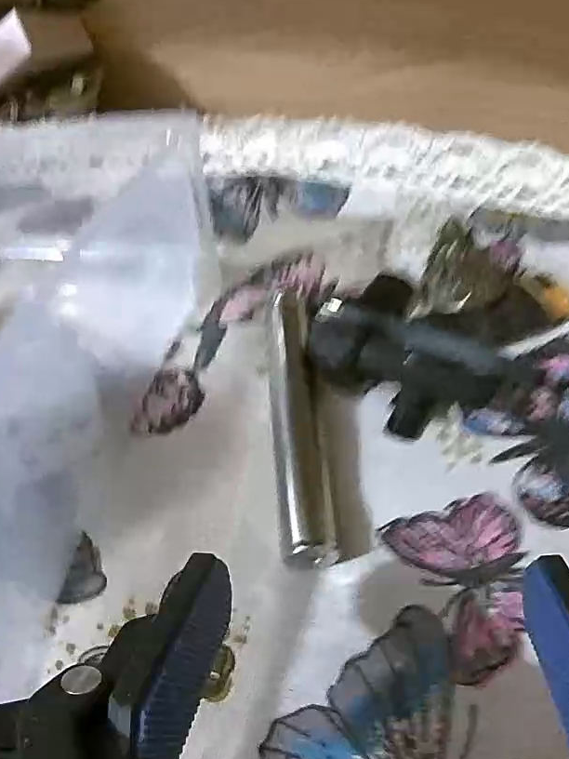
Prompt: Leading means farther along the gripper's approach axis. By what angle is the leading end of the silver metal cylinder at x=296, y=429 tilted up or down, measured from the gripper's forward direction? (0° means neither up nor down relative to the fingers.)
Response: up by 41°

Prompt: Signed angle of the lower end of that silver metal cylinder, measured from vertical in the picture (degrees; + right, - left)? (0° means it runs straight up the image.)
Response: 6

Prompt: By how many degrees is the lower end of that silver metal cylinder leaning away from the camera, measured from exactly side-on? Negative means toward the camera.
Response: -37

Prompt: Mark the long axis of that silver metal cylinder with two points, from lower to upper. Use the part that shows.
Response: x=313, y=567 and x=283, y=292

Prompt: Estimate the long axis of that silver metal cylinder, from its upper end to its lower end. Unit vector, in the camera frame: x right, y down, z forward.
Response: (0.07, 0.77, -0.64)

